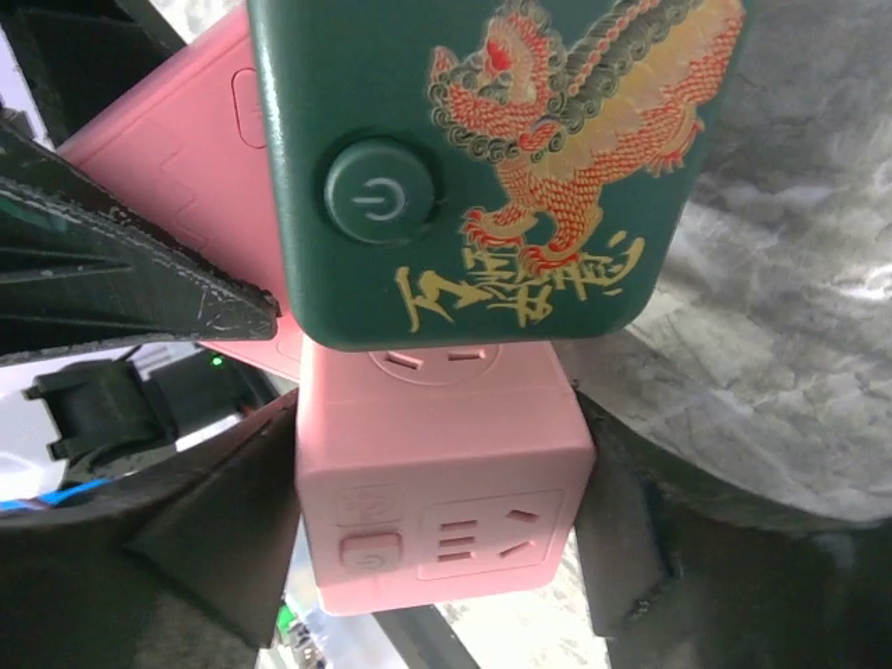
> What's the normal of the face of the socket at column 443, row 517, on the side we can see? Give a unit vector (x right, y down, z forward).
(0.16, 0.58, -0.80)
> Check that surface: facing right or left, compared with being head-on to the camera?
right
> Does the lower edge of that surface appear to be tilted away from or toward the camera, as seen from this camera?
away
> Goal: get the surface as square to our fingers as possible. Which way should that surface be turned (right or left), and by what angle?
turn it left by 11 degrees
